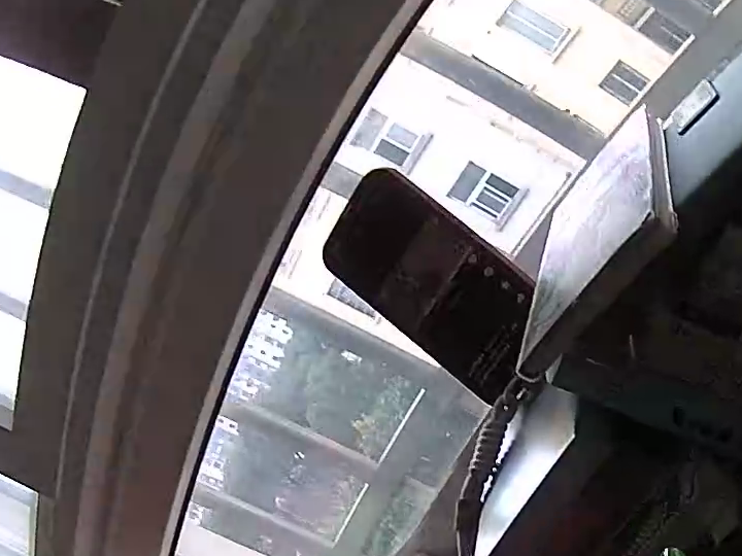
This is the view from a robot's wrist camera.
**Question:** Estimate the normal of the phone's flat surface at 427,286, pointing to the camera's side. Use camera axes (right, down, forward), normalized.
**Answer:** (-0.55, 0.15, -0.82)

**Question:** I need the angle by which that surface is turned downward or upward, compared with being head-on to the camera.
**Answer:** Down by 10 degrees

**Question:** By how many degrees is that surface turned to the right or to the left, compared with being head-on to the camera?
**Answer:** Left by 30 degrees

